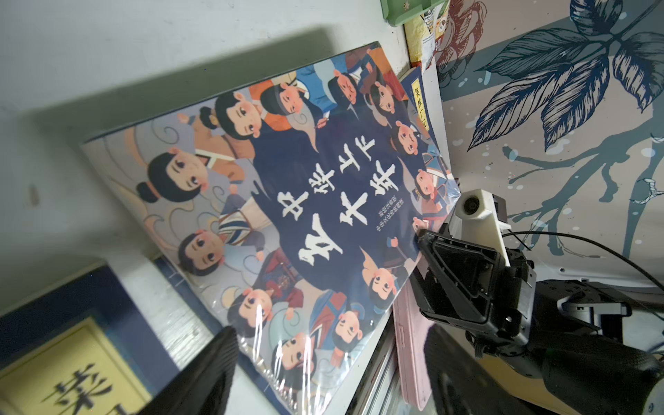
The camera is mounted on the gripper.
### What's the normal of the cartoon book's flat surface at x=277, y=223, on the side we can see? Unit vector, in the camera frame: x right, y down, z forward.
(0.57, -0.18, -0.80)

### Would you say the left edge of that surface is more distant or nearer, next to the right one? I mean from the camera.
nearer

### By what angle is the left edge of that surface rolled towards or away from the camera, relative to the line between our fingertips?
towards by 34 degrees

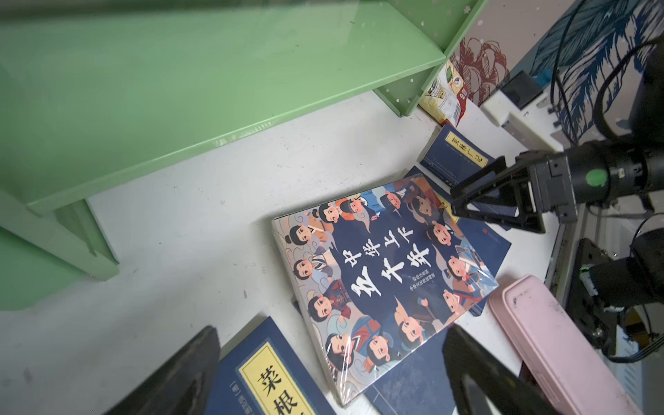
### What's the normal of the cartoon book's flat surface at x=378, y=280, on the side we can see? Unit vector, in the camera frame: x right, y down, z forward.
(0.26, -0.50, -0.83)

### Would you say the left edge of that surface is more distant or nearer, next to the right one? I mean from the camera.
nearer

